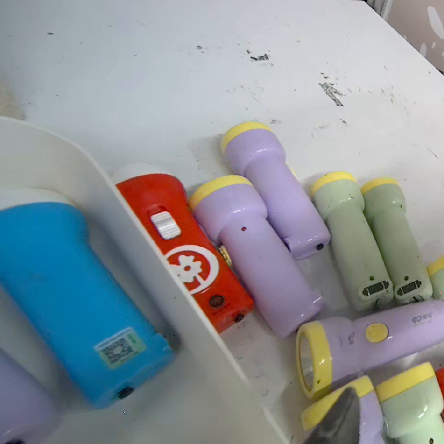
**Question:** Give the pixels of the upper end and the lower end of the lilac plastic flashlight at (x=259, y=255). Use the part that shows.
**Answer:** (x=213, y=179) and (x=301, y=325)

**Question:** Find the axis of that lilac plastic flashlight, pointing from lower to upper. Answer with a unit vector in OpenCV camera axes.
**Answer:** (-0.41, -0.79, 0.46)

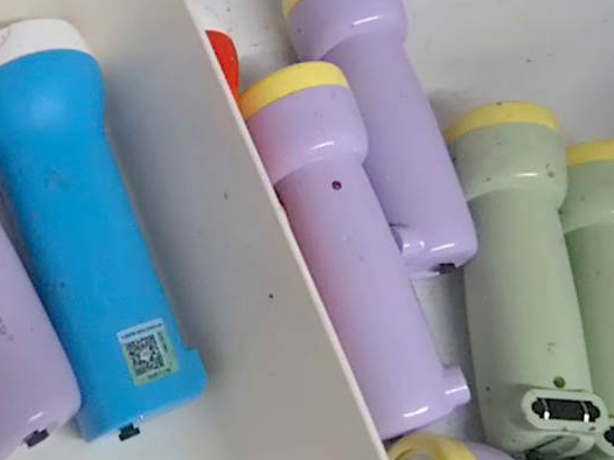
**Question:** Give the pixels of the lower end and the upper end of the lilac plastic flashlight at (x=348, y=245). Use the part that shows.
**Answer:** (x=422, y=427) and (x=278, y=71)

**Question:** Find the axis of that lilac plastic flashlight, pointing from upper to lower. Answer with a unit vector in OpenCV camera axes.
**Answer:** (0.37, 0.90, -0.22)

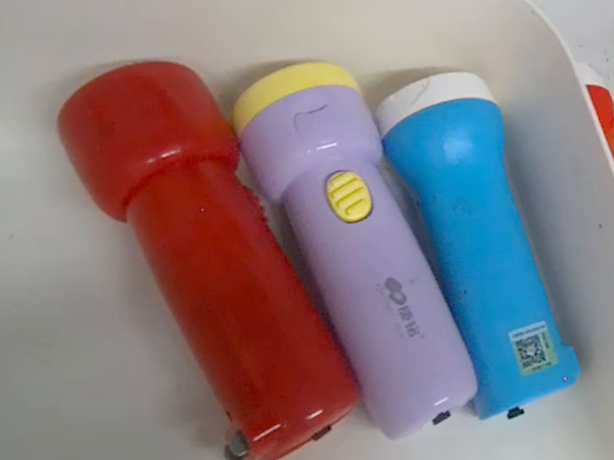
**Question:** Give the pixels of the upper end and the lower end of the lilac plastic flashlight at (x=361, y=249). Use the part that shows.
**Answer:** (x=281, y=69) and (x=438, y=421)

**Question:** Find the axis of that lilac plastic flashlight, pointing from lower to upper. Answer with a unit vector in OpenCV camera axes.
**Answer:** (-0.37, -0.87, 0.33)

